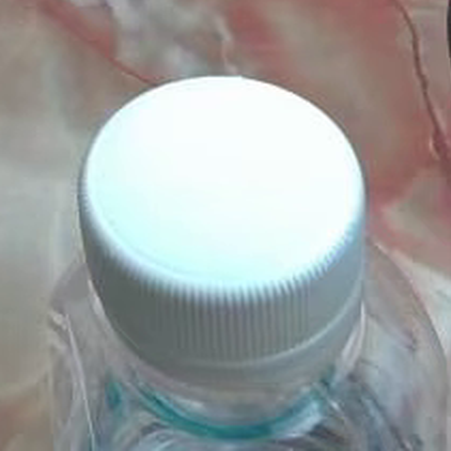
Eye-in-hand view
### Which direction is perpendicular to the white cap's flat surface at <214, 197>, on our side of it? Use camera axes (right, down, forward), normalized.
(-0.03, -0.60, -0.80)

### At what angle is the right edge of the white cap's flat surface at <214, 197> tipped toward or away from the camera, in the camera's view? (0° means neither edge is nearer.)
3° toward.

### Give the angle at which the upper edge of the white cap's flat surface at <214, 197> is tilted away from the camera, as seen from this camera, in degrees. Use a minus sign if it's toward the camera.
38

